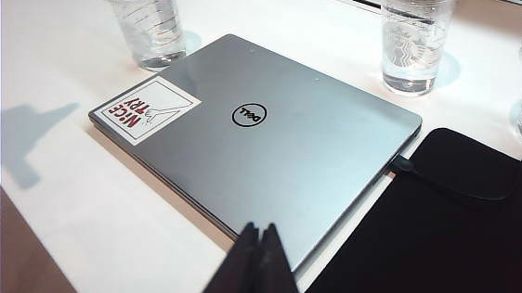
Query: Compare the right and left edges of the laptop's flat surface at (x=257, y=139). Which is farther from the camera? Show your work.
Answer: Normal (right, down, forward): [-0.12, -0.69, -0.71]
Result: the left edge
